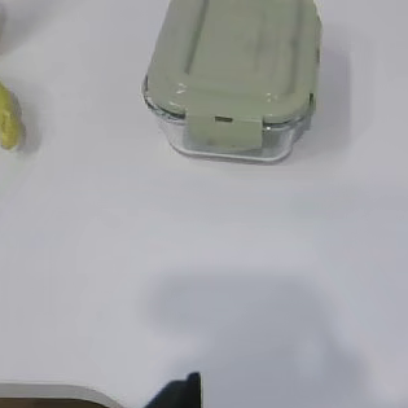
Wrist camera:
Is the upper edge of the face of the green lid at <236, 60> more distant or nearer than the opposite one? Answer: more distant
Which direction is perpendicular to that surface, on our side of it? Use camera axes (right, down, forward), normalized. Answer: (-0.04, -0.65, -0.75)
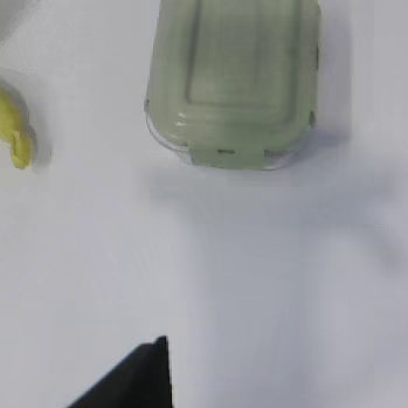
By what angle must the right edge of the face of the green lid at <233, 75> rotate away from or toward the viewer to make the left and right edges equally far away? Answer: turn it away from the viewer by 3°
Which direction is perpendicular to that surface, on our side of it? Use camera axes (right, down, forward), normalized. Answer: (-0.10, -0.38, -0.92)
